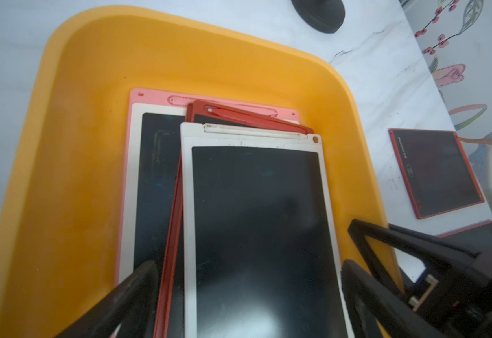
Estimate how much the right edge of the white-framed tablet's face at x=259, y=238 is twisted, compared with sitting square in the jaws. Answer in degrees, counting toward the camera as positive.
-22
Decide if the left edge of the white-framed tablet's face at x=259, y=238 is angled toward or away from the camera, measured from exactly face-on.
Toward.
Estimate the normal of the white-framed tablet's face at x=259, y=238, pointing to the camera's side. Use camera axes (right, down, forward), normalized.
(0.34, -0.22, -0.91)
